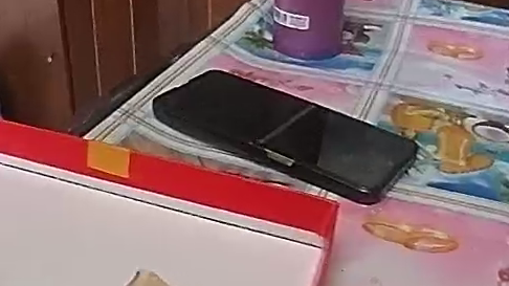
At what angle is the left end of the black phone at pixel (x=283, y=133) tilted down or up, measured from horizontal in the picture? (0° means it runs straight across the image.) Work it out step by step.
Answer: Ends: left (x=158, y=86); right (x=406, y=181)
Result: 21° up
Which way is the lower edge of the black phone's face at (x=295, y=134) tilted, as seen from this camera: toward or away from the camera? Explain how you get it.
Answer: Normal (right, down, forward): (0.07, -0.85, -0.52)
Result: toward the camera
